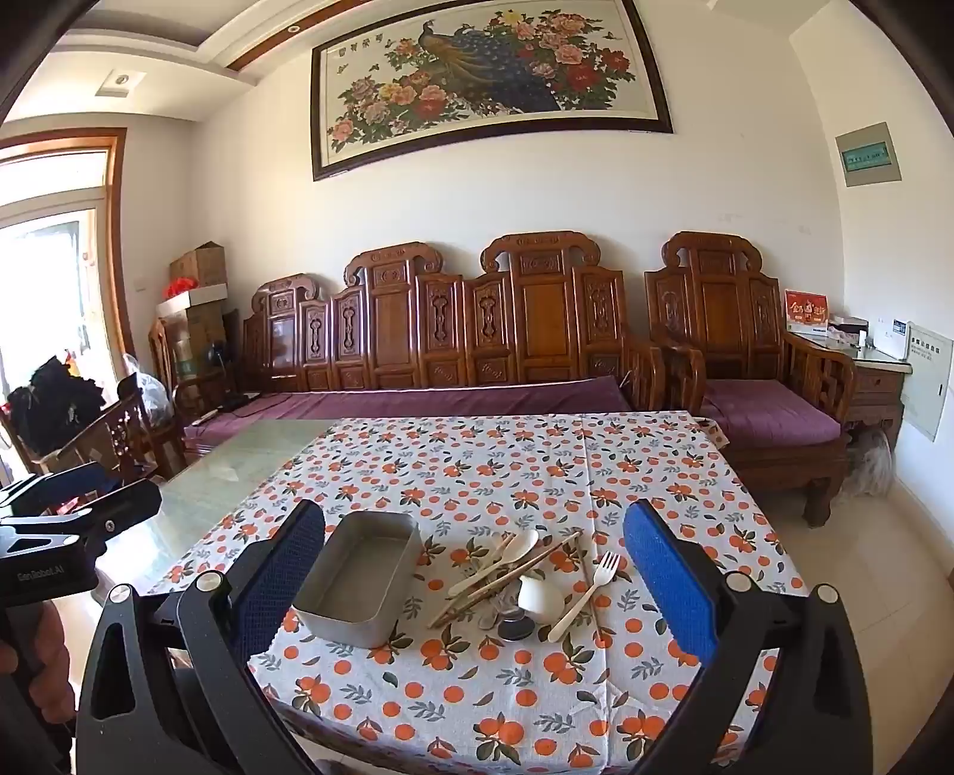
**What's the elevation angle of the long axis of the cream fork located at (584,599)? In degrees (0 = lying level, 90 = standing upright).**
1°

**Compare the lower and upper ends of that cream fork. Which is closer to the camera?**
lower

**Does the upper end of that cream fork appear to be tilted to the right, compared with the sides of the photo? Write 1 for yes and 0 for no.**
1

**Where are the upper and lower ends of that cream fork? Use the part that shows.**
(618,554) and (548,641)

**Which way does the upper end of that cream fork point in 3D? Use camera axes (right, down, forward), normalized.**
[0.69, -0.28, 0.67]

